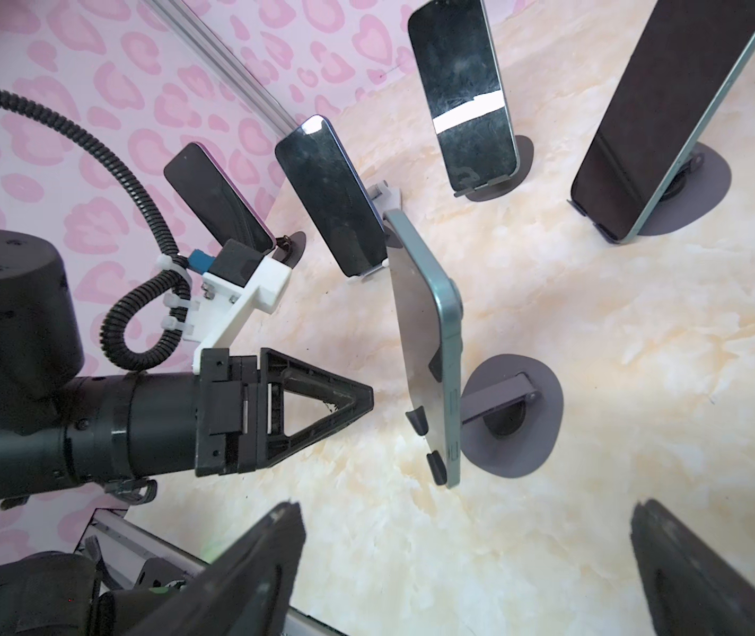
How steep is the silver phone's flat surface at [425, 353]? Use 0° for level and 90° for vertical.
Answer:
56 degrees
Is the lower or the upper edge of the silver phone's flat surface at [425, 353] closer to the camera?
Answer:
the upper edge
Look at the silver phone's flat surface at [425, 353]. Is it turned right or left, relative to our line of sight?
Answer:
left
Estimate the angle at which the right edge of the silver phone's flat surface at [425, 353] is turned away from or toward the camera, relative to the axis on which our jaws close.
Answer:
64 degrees toward the camera
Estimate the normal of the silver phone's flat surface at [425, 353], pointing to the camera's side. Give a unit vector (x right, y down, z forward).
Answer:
(-0.95, 0.30, -0.11)
